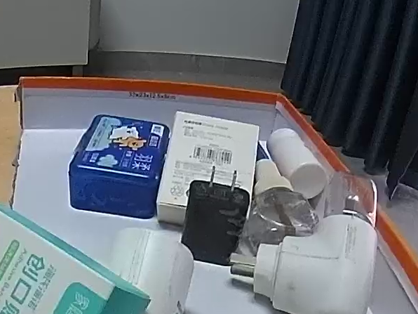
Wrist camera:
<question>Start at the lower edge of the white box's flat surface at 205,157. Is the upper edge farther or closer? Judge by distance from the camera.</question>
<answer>farther</answer>
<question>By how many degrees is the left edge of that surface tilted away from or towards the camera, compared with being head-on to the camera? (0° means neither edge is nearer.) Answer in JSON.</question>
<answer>{"direction": "towards", "degrees": 6}</answer>
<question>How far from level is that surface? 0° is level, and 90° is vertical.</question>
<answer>30 degrees</answer>
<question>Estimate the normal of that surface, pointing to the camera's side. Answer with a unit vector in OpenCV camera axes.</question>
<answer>x=0.10, y=-0.55, z=-0.83</answer>
